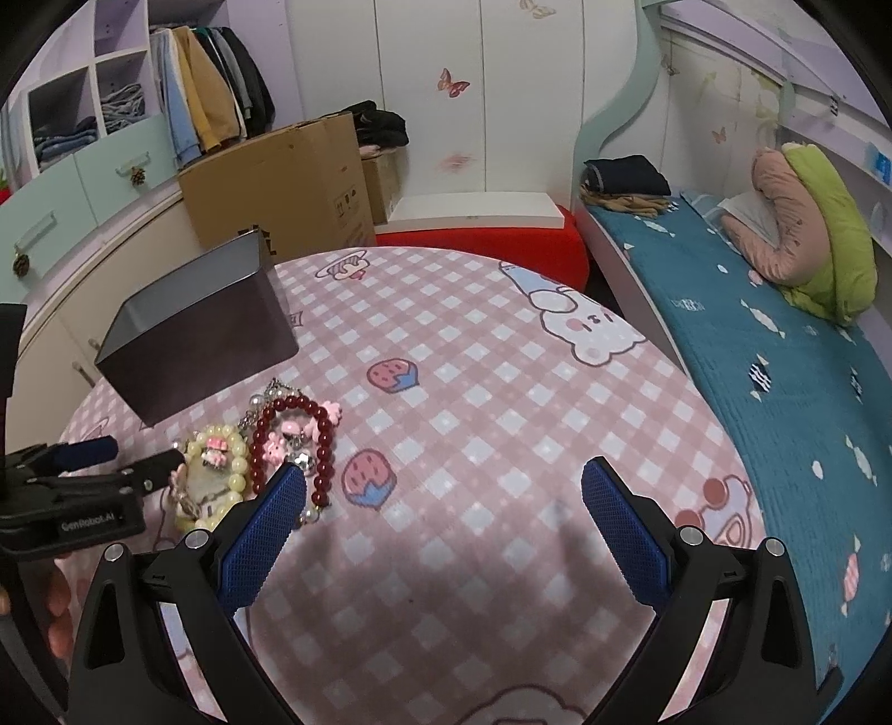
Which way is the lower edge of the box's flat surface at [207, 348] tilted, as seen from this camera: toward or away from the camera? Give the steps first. Normal (right, down, forward): [0.47, 0.60, -0.64]
Result: away
